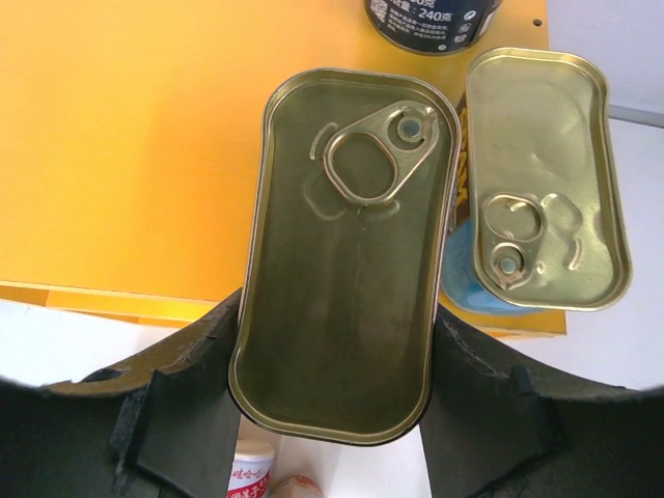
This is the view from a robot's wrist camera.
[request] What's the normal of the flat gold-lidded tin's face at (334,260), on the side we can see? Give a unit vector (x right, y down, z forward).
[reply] (-0.05, -0.10, -0.99)
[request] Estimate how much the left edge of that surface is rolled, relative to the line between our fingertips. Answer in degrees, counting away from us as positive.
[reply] 3
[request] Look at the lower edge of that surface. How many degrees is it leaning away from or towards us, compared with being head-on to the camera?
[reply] 4 deg towards
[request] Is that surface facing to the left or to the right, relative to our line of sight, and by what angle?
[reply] 2 deg left
